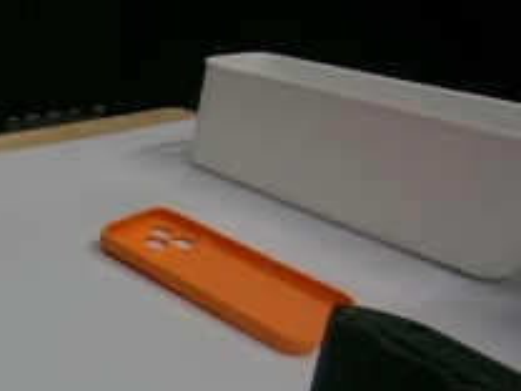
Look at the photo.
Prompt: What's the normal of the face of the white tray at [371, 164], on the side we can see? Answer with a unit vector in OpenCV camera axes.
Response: x=-0.53, y=0.23, z=-0.82

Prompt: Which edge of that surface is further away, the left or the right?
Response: The left edge.

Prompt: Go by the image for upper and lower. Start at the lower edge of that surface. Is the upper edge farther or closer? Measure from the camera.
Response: Closer.

